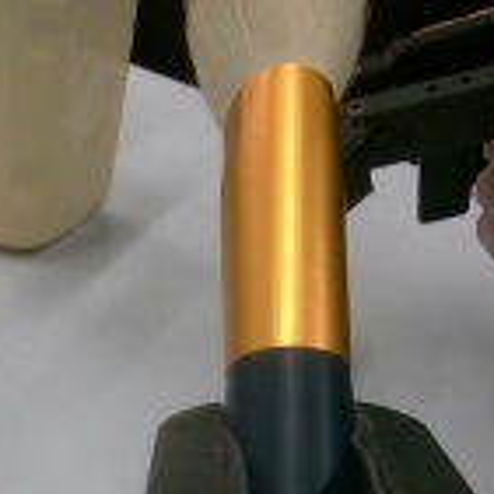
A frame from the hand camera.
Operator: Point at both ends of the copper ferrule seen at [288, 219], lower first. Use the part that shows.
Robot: [291, 361] and [285, 64]
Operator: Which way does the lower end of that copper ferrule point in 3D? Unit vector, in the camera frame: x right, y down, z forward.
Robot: (0.00, 0.84, -0.55)
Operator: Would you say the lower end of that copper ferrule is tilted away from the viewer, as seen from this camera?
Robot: No
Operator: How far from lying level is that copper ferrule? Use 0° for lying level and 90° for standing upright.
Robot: 29 degrees
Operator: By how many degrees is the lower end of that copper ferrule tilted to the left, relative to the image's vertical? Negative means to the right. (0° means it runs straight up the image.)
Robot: -1
